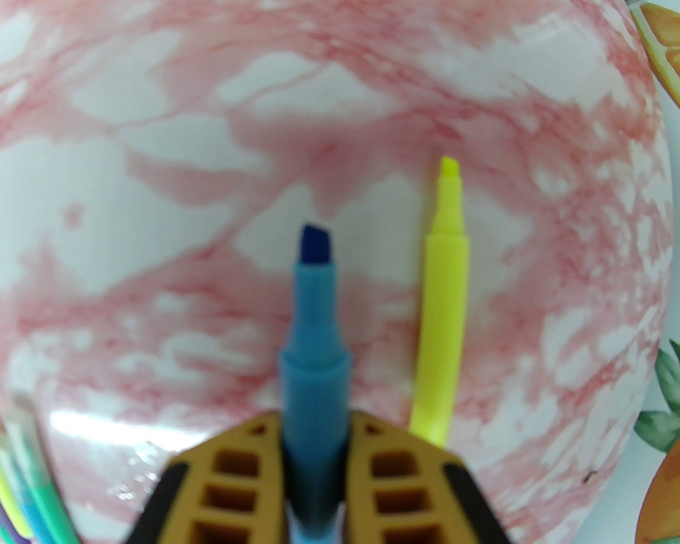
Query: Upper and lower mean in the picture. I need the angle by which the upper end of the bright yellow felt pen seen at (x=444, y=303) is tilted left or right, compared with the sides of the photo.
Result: 4° right.
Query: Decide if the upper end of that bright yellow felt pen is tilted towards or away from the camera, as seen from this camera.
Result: Towards the camera.
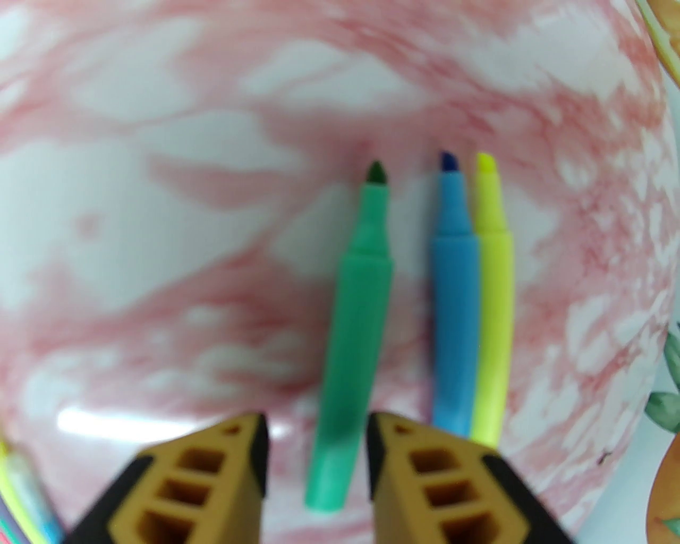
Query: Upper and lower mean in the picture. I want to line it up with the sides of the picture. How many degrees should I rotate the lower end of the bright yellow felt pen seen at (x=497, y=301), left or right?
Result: Turn it 1° left.
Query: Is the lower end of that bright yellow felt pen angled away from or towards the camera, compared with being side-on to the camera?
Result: Away from the camera.
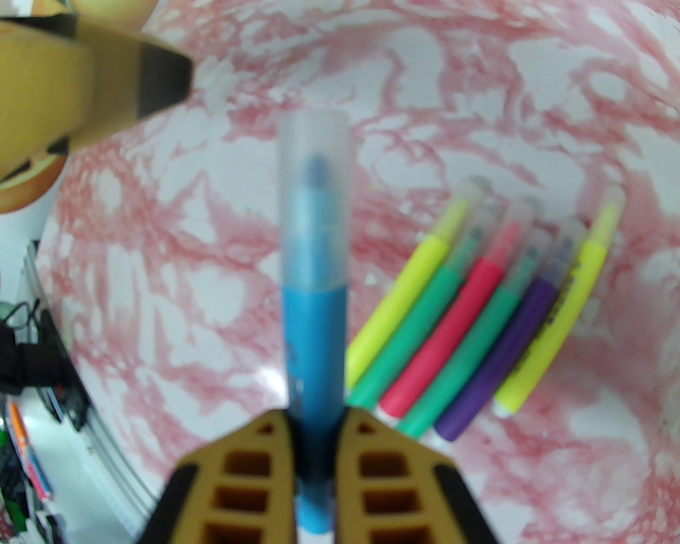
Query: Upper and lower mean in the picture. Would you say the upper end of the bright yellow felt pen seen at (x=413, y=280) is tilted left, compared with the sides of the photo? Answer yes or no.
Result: No.
